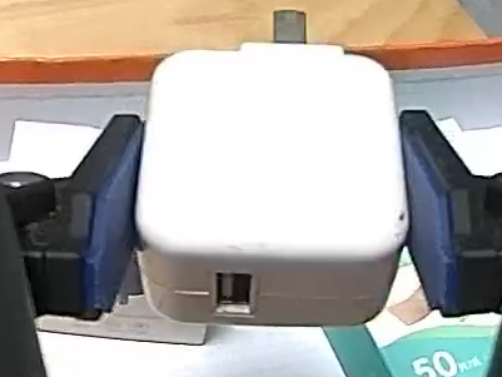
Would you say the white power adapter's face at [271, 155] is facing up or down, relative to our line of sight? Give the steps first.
Normal (right, down, forward): (-0.02, -0.60, -0.80)
Result: up

